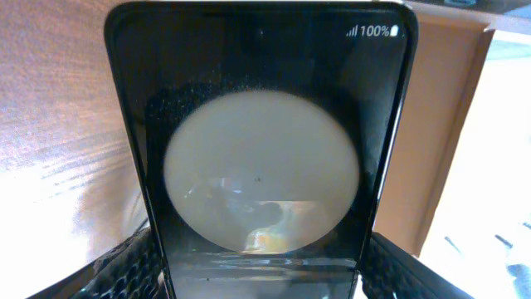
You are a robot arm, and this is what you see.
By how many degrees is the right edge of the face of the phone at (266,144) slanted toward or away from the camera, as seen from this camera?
1 degree away.
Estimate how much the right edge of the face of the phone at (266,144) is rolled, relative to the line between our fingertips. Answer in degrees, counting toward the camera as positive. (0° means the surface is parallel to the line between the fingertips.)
-1
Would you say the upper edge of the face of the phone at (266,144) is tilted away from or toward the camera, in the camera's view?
Toward.
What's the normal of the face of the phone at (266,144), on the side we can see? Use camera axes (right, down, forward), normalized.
[0.01, 0.41, -0.91]
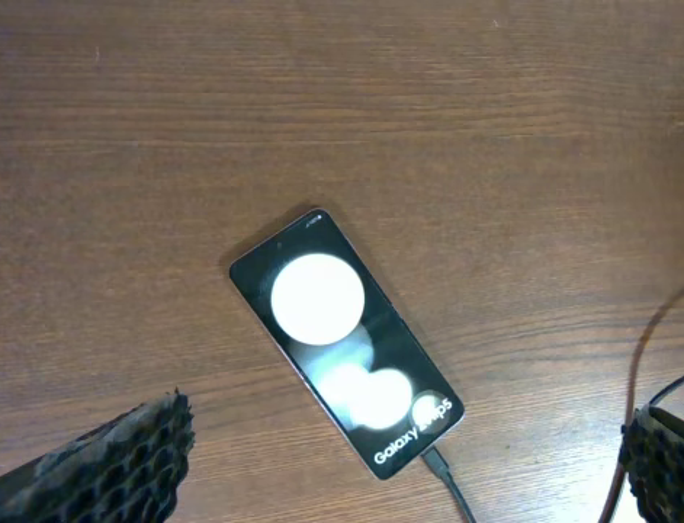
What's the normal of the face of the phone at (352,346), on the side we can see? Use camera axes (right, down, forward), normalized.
[0.06, -0.07, -1.00]
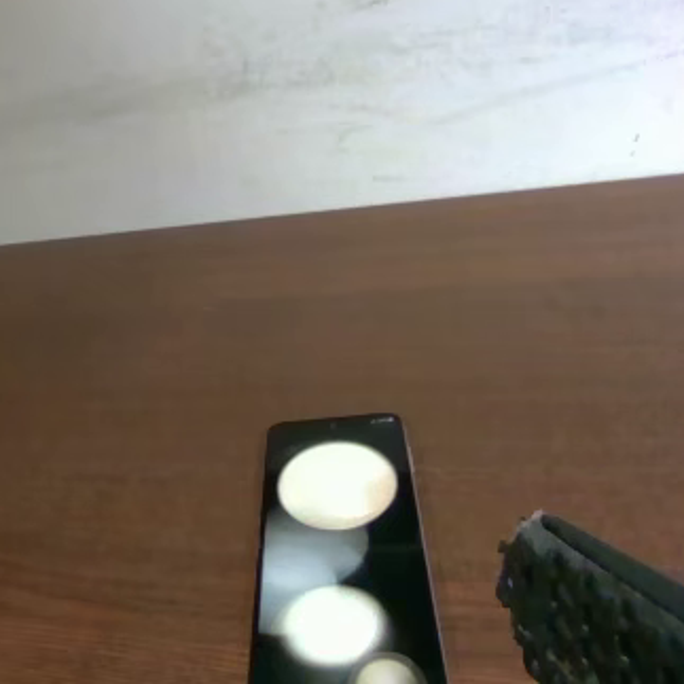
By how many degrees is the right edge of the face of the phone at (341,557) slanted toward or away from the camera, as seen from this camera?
6 degrees toward.
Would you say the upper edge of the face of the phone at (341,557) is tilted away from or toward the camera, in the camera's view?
Away.
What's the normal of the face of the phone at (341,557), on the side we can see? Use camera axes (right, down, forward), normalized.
[-0.10, -0.84, -0.53]
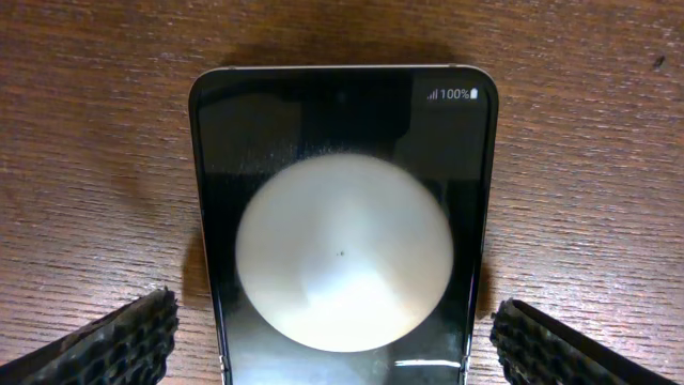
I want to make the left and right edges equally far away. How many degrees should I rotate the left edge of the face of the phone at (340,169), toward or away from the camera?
0 degrees.
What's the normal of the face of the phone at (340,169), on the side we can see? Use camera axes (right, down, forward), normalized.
[0.00, 0.16, -0.99]
